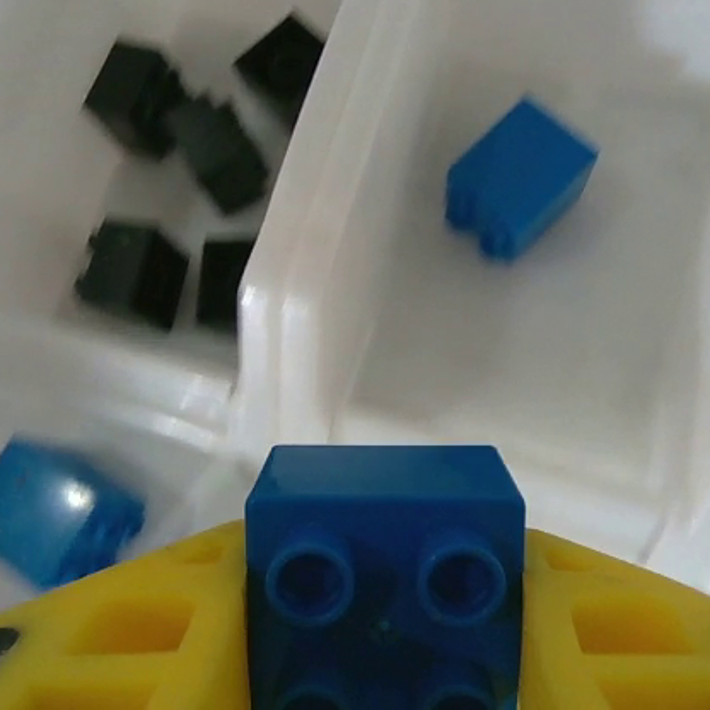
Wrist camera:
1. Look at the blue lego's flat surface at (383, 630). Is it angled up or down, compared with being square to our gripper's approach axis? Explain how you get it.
Normal (right, down, forward): (-0.04, 0.11, -0.99)
Fingers: (0.04, -0.48, 0.88)
Result: up
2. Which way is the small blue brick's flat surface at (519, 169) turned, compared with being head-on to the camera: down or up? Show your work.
Normal (right, down, forward): (-0.09, -0.19, -0.98)
Result: up
